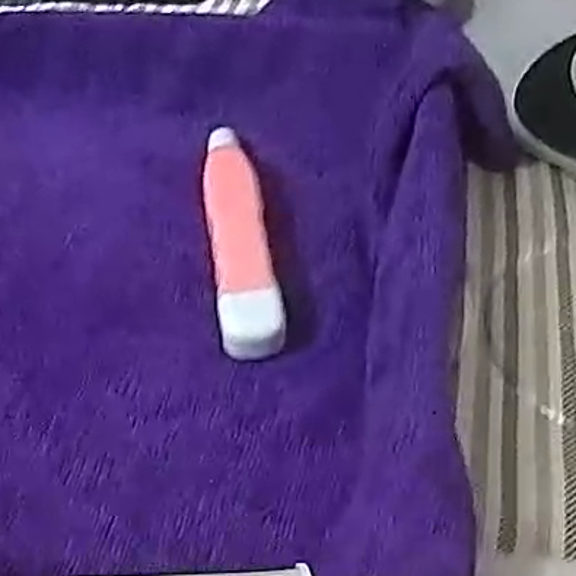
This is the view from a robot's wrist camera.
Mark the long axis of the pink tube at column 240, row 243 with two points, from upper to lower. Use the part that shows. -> column 221, row 127 and column 258, row 360
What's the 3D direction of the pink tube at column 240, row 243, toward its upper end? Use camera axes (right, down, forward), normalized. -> (-0.14, -0.71, 0.69)
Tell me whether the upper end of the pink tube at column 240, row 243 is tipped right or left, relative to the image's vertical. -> left
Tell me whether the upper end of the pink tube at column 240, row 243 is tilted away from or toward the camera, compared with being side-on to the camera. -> away
